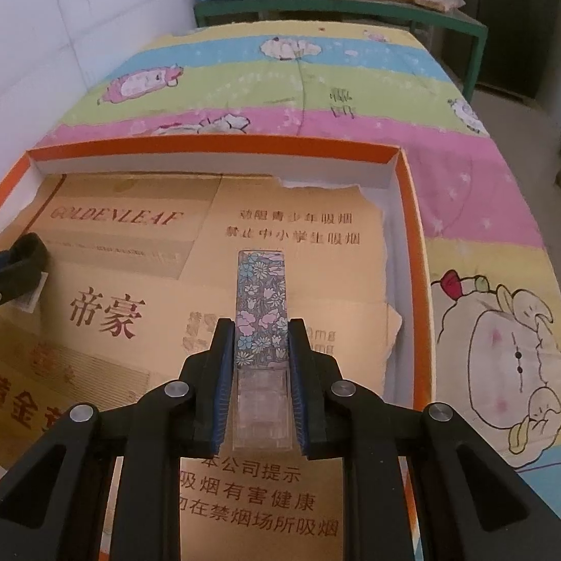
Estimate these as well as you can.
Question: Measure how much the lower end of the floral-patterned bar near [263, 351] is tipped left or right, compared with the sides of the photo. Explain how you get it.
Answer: Ends: lower [265, 452]; upper [262, 249]
Result: 1° right

